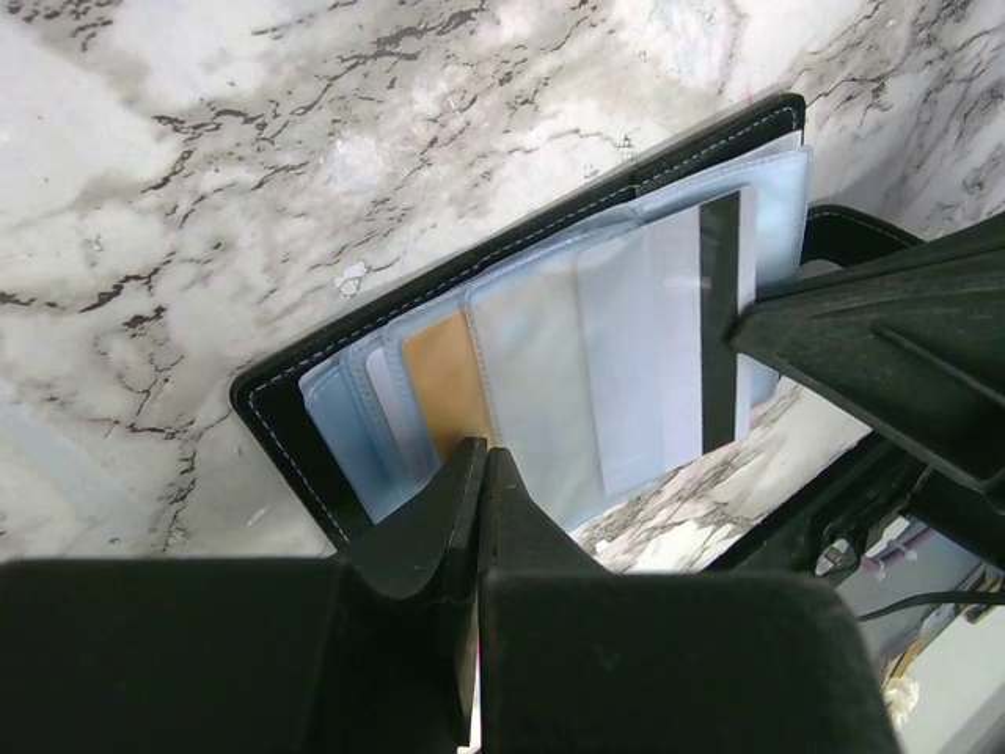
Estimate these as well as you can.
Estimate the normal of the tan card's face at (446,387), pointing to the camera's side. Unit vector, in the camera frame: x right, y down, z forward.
(0.49, 0.42, -0.76)
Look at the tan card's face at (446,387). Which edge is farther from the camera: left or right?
right
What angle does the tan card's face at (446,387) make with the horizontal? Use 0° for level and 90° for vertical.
4°
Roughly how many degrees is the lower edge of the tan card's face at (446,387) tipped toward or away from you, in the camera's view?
28° away
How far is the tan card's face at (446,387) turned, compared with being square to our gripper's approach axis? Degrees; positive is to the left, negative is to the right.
-31
